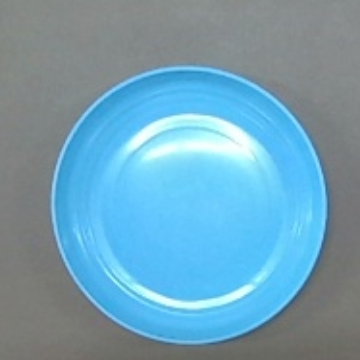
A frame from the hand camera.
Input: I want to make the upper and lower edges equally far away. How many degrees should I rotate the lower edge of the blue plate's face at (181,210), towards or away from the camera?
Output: Turn it towards the camera by 2°.
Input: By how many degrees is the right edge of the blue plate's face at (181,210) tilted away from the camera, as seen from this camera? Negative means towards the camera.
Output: -5
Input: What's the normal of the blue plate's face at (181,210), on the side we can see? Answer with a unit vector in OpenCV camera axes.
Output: x=-0.08, y=0.00, z=-1.00
